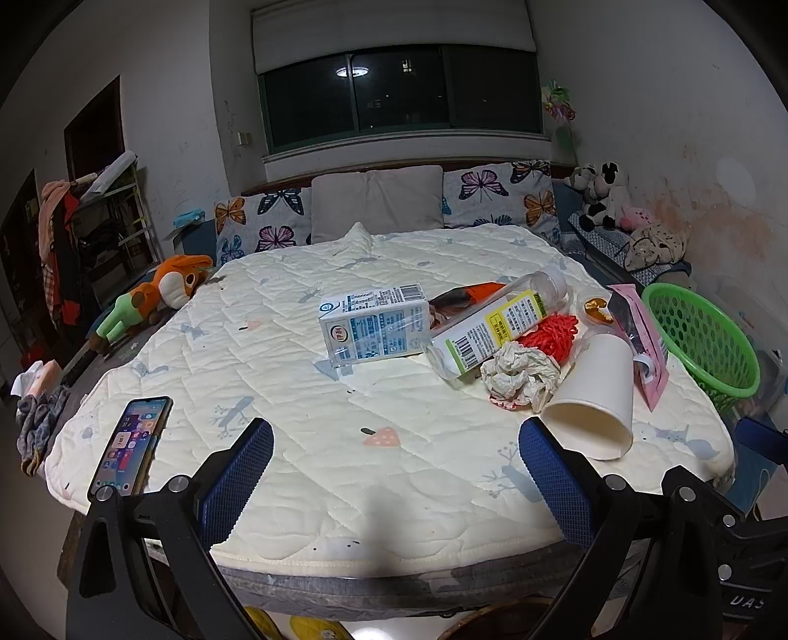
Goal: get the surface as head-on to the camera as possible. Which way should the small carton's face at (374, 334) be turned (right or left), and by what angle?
turn it 6 degrees left
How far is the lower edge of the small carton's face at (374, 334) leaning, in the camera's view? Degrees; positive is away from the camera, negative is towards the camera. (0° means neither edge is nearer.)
35
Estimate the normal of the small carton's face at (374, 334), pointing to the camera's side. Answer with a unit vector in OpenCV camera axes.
x=0.14, y=0.53, z=-0.84
